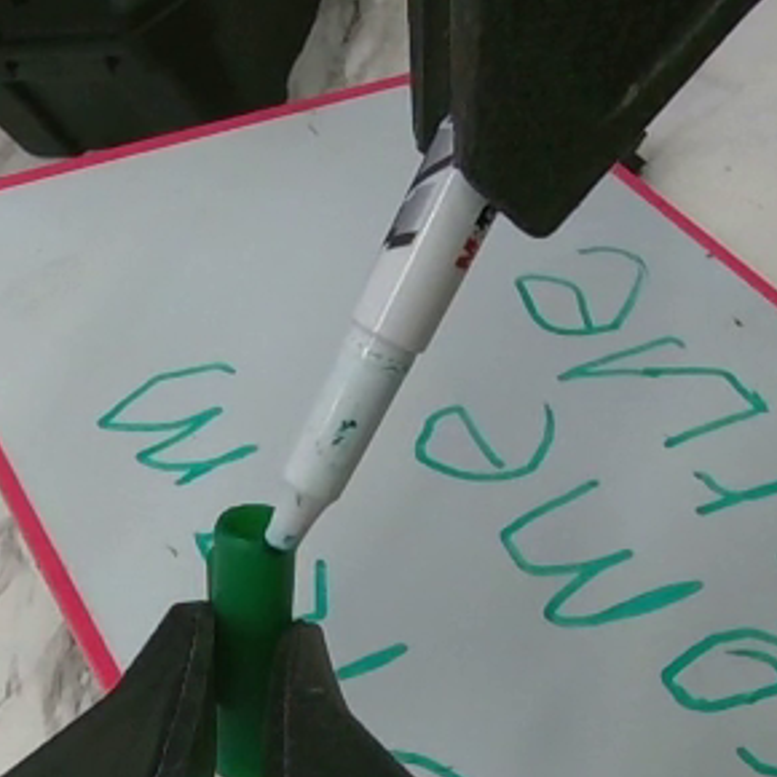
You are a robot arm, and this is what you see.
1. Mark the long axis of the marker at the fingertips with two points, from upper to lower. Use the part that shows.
(485,139) and (281,550)
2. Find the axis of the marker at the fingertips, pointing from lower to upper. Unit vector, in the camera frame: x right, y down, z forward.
[0.44, -0.87, -0.24]
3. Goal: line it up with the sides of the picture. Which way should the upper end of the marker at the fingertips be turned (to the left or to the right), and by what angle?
Turn it left by 26°.
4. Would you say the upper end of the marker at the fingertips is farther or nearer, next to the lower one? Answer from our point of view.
Nearer.
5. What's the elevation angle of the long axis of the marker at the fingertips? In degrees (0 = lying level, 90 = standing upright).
28°.
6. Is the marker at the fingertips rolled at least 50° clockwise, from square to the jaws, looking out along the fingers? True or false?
False.
